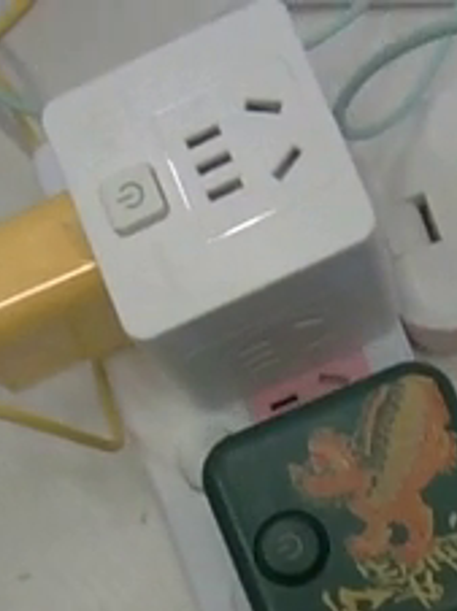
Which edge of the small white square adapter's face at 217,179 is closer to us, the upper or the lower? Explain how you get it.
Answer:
Normal (right, down, forward): x=-0.22, y=-0.35, z=-0.91
Result: The lower edge
